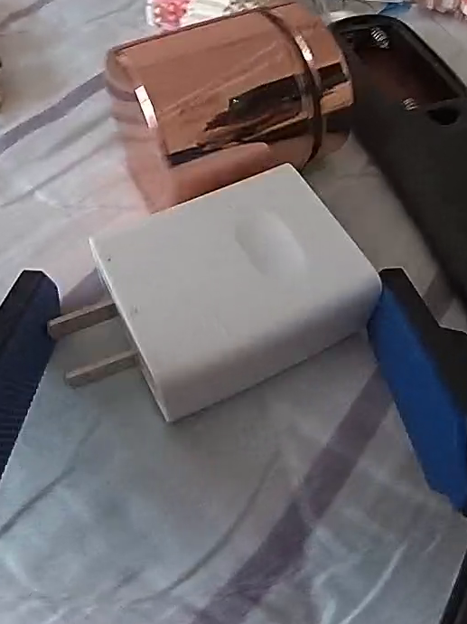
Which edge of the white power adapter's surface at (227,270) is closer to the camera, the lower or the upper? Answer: the lower edge
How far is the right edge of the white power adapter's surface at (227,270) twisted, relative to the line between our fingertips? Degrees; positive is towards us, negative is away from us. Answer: 1
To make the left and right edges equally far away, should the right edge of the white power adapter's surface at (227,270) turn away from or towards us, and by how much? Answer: turn it 1 degree towards us
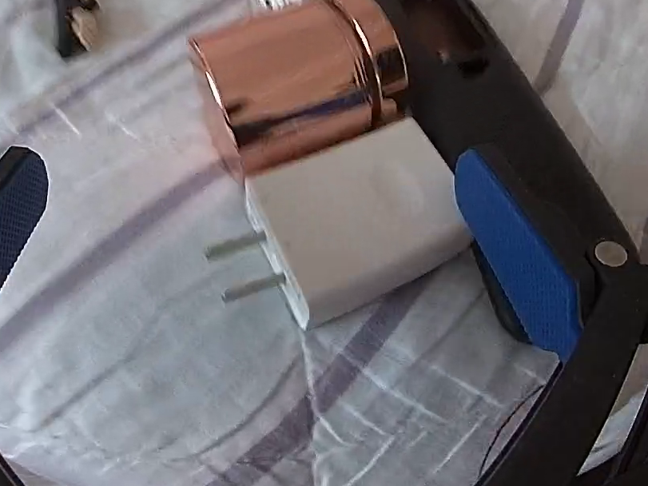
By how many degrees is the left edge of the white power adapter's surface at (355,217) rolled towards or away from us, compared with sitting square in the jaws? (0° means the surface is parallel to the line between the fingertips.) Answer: 6 degrees away from us
